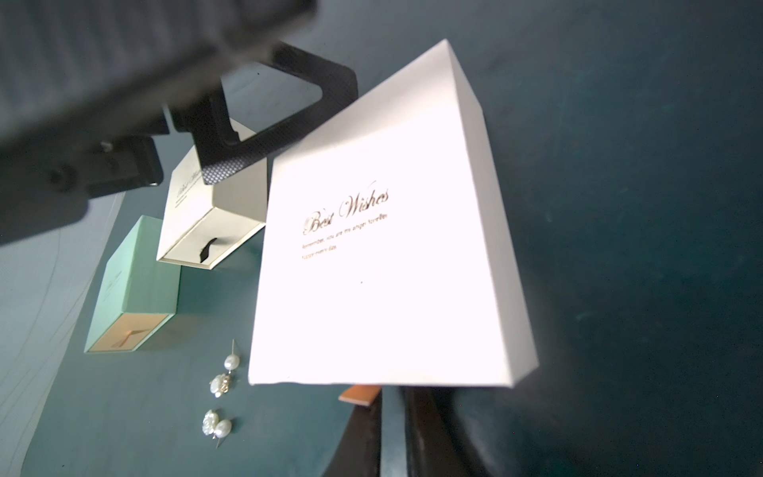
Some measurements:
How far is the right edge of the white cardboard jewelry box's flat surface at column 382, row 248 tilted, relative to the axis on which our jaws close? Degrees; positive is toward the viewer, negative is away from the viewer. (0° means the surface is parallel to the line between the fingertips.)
35
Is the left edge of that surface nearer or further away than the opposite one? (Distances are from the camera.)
Further away
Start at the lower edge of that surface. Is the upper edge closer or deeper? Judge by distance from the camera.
Deeper
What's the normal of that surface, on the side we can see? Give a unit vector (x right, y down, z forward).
x=-0.58, y=-0.31, z=-0.76
